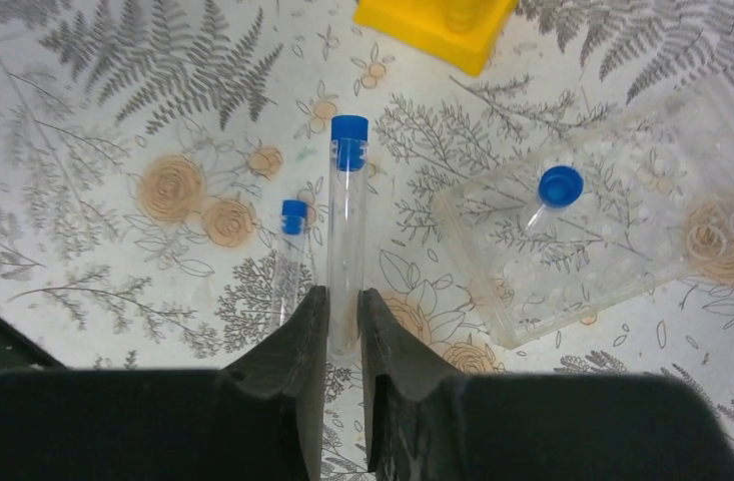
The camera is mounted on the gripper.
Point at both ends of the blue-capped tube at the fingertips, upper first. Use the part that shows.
(351, 116) and (342, 366)
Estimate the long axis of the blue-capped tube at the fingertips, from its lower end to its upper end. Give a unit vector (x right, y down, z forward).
(0.04, -1.00, 0.01)
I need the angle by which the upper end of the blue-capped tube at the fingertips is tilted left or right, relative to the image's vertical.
2 deg right.
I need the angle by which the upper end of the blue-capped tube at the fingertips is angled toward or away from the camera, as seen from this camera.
0 deg.
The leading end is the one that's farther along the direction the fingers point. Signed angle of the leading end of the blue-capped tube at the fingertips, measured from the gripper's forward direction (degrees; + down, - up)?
-40
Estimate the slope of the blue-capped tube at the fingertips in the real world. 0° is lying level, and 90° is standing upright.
9 deg.
